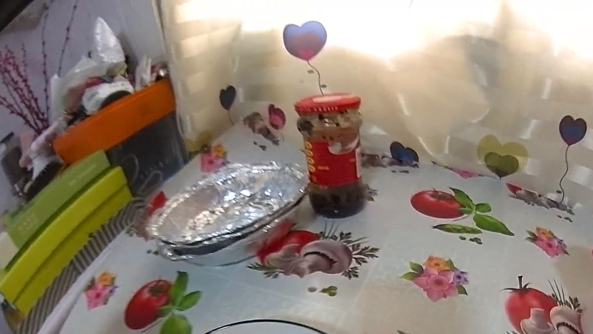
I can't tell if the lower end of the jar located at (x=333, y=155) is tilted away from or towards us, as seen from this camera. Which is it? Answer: away
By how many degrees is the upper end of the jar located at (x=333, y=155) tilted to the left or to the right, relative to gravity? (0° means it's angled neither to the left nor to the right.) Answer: 0°
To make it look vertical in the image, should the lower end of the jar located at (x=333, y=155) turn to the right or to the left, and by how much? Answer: turn it 6° left
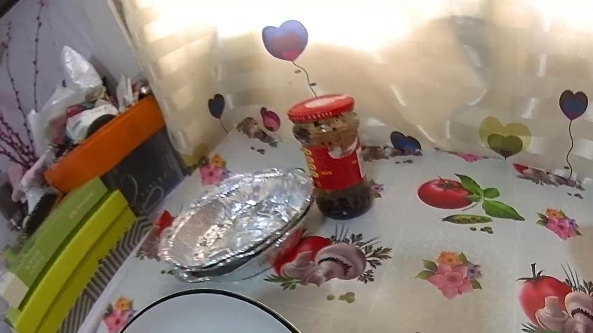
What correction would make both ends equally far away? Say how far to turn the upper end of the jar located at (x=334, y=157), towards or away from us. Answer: turn it 25° away from us
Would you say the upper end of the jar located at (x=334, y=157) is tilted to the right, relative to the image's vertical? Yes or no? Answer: no
